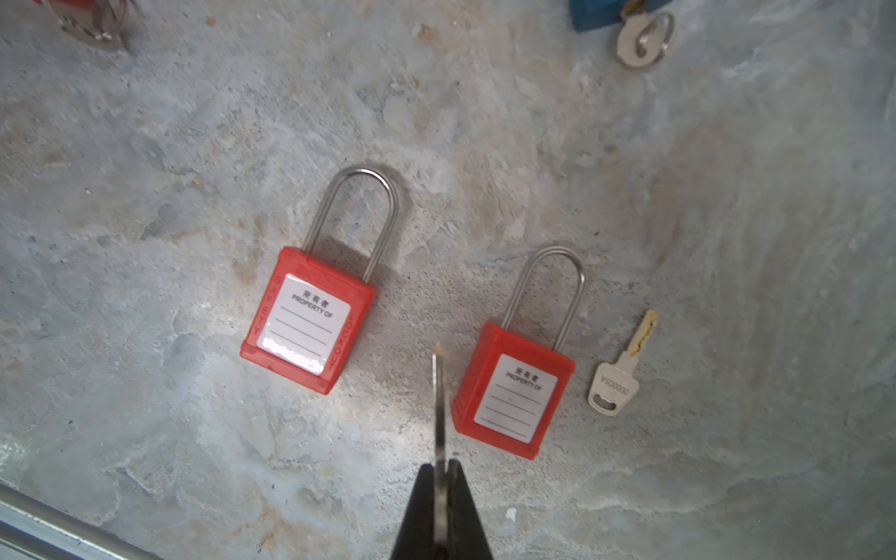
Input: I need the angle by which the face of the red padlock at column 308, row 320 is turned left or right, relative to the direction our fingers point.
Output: right by 4 deg
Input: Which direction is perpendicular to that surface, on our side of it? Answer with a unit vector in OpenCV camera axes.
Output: [0.12, 0.07, -0.99]
